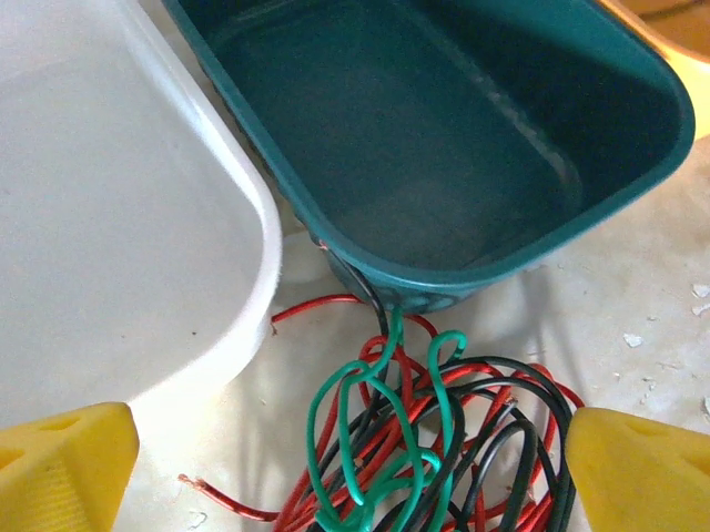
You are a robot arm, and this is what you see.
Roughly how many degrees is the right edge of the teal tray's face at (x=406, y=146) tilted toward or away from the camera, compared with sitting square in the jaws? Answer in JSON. {"direction": "away", "degrees": 2}
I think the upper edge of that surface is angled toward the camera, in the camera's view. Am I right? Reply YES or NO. NO
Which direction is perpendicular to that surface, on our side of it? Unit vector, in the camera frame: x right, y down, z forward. x=0.04, y=-0.42, z=-0.91
